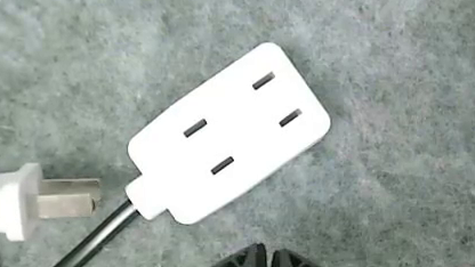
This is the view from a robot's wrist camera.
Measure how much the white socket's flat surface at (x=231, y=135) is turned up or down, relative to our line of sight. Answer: up by 7 deg
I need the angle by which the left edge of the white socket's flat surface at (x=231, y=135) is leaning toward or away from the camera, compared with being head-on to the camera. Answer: away by 3 deg
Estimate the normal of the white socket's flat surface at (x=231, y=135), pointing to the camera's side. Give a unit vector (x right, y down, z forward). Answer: (-0.04, -0.12, -0.99)
